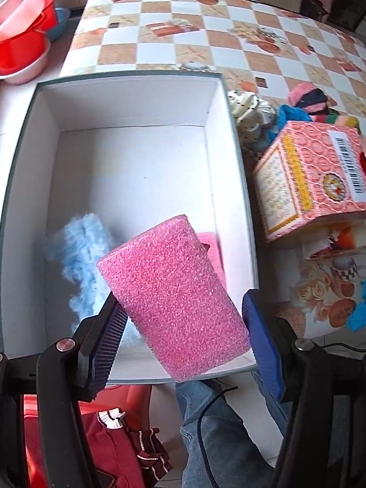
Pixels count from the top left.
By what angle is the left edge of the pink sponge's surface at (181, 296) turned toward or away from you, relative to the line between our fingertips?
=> 1 degree toward me.
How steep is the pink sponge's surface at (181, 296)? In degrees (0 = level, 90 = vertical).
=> 15 degrees.
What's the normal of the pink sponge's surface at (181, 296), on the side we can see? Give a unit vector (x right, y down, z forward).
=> (0.03, 0.05, -1.00)
